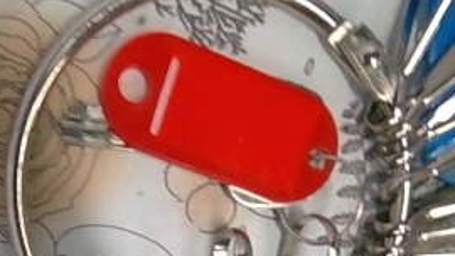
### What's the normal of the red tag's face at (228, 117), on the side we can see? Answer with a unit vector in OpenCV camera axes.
x=0.24, y=-0.18, z=-0.96

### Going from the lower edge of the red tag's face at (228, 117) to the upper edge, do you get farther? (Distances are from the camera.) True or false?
true

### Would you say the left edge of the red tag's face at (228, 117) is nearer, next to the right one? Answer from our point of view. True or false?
true

